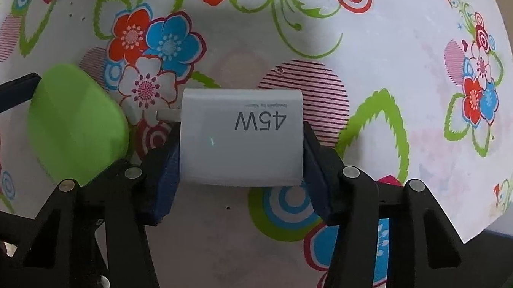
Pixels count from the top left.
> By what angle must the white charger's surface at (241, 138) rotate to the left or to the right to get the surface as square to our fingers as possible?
Turn it 2° to the right.
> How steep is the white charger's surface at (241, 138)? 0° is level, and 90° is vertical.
0°.
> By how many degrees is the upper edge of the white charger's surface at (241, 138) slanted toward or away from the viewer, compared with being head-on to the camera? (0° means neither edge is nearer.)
2° toward the viewer.
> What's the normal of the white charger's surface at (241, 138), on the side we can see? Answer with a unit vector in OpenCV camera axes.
(0.03, 0.06, -1.00)
